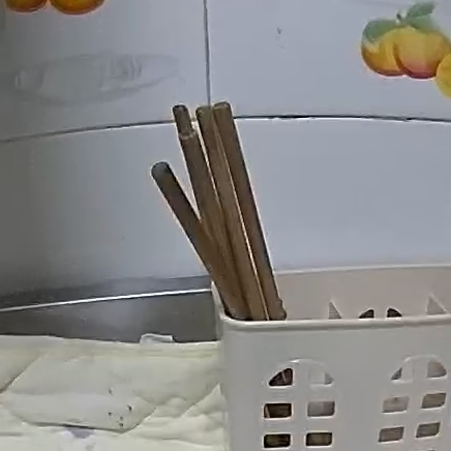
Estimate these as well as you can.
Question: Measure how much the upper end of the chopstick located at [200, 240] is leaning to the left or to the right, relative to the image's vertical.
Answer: To the left by 29 degrees.

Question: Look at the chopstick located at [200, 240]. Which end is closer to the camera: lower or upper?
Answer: The upper end.

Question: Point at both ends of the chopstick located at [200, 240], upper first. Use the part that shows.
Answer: [157, 164] and [243, 318]

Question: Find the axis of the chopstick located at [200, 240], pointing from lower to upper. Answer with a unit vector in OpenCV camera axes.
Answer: x=-0.38, y=-0.74, z=-0.56

